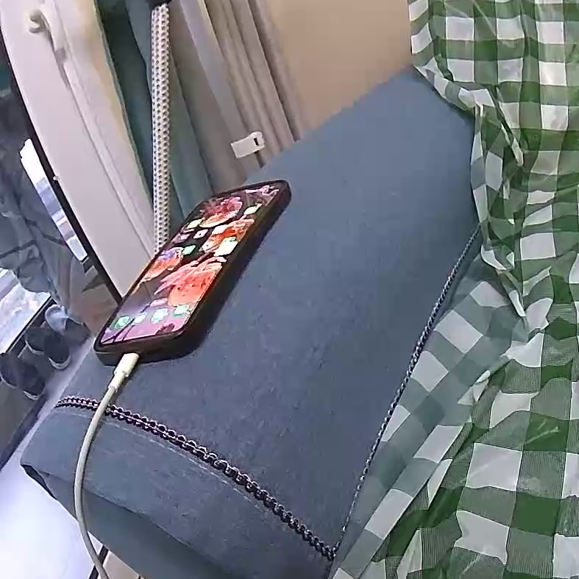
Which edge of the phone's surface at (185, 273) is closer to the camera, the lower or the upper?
Lower
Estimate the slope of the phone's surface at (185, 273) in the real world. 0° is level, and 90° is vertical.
5°
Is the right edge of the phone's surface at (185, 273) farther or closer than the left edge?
Closer
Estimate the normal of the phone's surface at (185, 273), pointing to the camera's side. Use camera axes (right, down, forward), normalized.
(-0.32, -0.79, -0.52)
